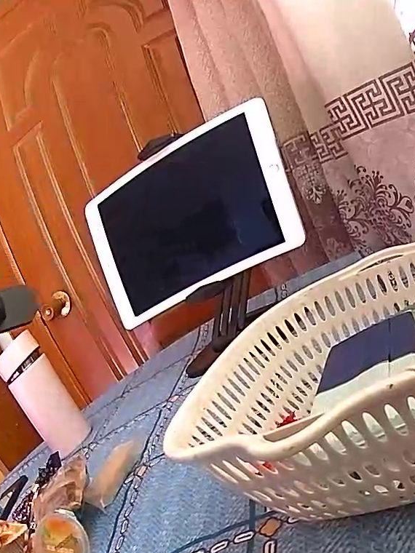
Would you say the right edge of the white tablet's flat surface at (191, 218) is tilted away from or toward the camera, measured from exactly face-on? toward
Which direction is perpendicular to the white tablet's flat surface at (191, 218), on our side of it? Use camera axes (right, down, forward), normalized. [-0.46, 0.15, -0.88]
